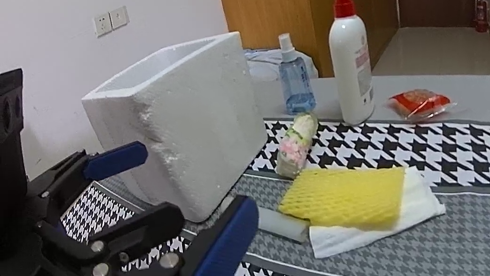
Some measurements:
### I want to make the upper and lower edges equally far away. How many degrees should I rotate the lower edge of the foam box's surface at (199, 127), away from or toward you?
Turn it toward me by 3°.

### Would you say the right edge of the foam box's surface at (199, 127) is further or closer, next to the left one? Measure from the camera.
Further.

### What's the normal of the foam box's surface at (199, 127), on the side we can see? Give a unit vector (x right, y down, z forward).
x=0.77, y=0.06, z=-0.63

